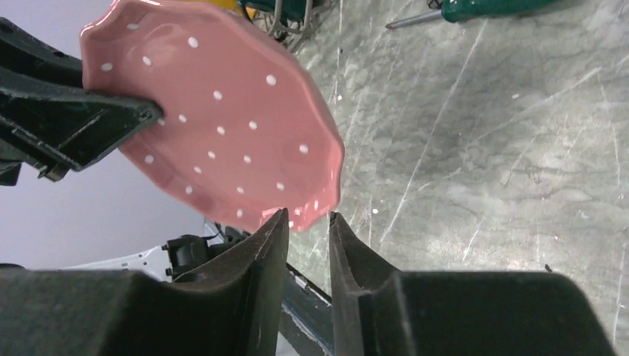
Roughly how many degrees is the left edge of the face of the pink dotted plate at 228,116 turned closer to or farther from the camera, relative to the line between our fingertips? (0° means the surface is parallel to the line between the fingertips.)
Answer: farther from the camera by 16°
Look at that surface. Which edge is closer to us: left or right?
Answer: the right edge
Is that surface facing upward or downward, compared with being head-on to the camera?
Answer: downward
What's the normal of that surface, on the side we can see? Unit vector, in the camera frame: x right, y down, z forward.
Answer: [-0.30, 0.67, -0.68]
